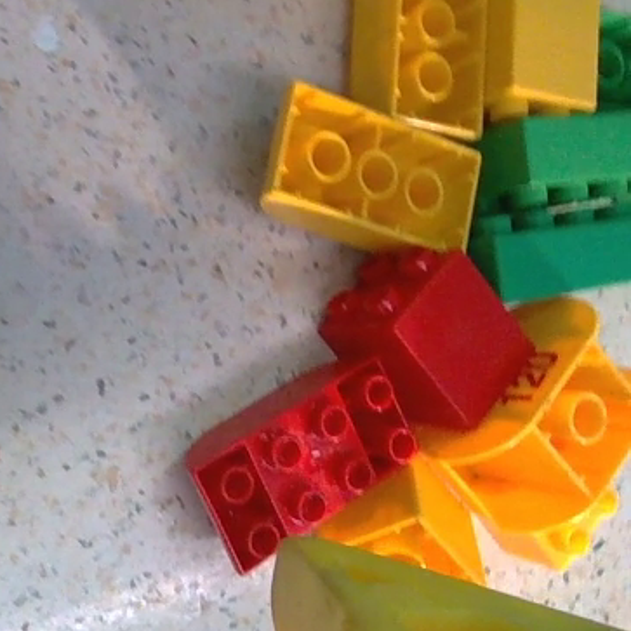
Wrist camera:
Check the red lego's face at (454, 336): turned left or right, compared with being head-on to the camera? Right.
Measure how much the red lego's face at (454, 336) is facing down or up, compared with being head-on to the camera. Up by 1 deg.
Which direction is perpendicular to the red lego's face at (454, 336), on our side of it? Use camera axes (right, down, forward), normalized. x=0.57, y=-0.04, z=-0.82
